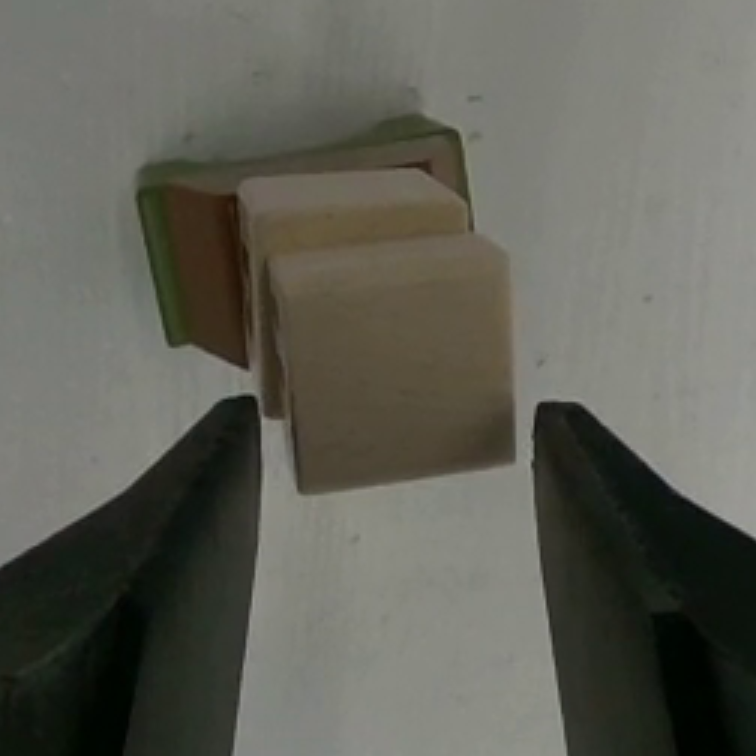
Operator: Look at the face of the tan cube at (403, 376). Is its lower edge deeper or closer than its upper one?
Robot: deeper
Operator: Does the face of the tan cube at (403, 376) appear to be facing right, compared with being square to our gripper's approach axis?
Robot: yes
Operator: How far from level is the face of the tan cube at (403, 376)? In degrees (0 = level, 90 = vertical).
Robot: 3°
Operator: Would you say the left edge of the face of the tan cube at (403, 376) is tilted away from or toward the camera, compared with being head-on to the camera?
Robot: toward the camera
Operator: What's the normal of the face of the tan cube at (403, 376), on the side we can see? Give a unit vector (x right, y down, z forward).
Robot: (0.19, 0.26, -0.95)
